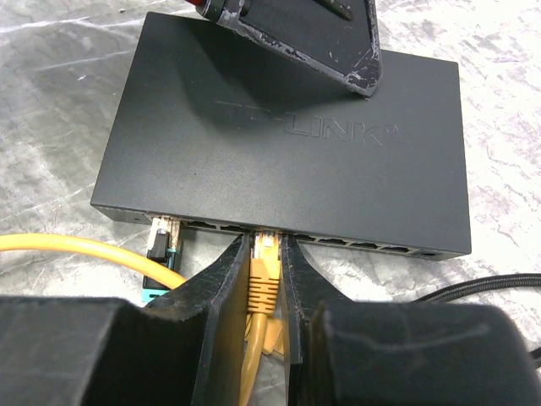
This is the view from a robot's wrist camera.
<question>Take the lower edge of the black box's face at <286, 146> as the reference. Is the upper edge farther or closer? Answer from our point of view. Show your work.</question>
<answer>Normal (right, down, forward): [0.07, -0.26, -0.96]
Result: Farther</answer>
